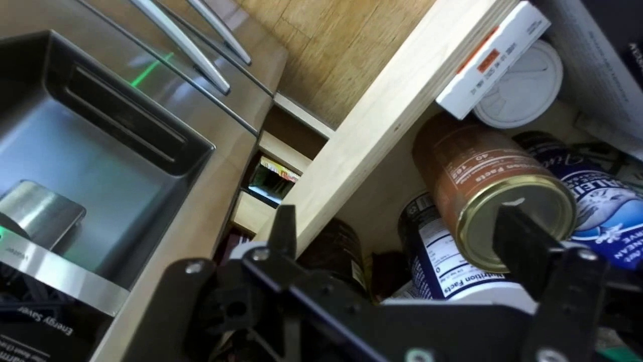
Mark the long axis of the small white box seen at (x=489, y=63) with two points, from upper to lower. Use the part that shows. (x=538, y=9) and (x=447, y=110)
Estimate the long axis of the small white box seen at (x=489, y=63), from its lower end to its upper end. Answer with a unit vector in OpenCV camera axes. (0.58, -0.72, -0.39)
